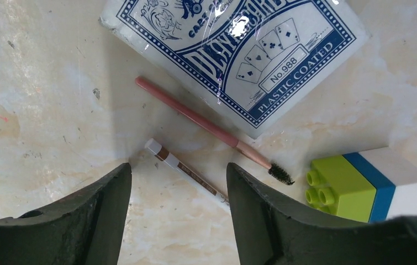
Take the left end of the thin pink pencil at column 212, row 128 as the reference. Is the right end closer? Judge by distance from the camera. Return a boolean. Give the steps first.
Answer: Ends: right column 293, row 181; left column 135, row 78
Axis, left to right (right, down, forward): (0.78, 0.50, 0.37)
Result: false
